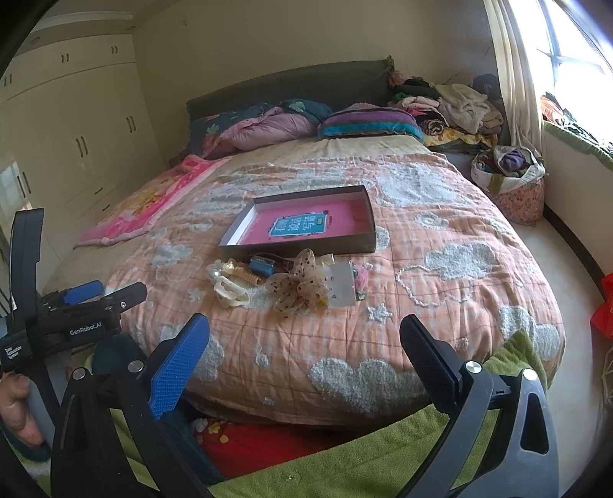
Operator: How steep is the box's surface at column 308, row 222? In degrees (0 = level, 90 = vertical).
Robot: 2 degrees
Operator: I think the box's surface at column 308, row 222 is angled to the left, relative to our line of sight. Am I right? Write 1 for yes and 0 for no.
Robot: 1
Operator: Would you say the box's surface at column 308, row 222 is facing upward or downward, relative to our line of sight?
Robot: Up
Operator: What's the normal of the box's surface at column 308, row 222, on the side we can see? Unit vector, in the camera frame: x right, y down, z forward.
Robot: [-0.18, -0.80, -0.58]
